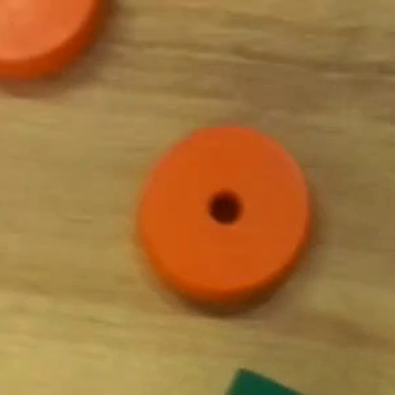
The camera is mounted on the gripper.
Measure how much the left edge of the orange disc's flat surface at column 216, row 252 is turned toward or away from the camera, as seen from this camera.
away from the camera by 1 degree
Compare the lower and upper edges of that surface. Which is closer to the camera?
the lower edge
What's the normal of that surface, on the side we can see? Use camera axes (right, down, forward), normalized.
(-0.03, -0.26, -0.96)
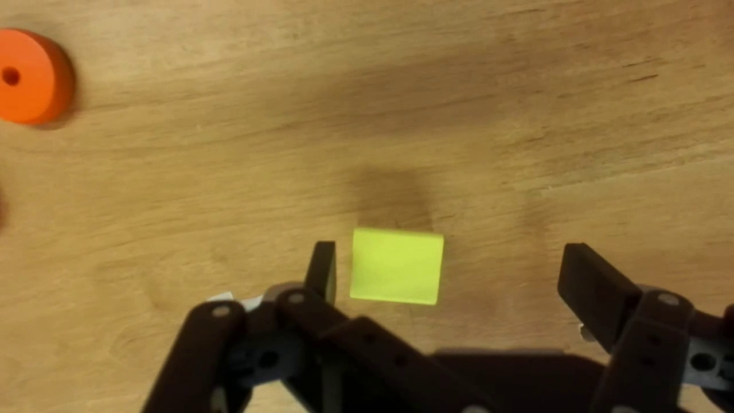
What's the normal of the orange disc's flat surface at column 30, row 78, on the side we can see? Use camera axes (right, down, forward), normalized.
(-0.05, 0.18, -0.98)
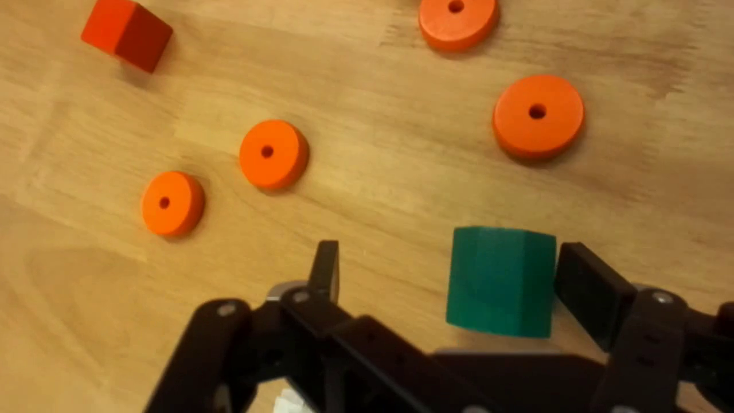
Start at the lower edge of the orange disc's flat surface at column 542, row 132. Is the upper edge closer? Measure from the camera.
nope
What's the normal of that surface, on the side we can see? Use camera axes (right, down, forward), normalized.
(-0.33, -0.18, -0.92)
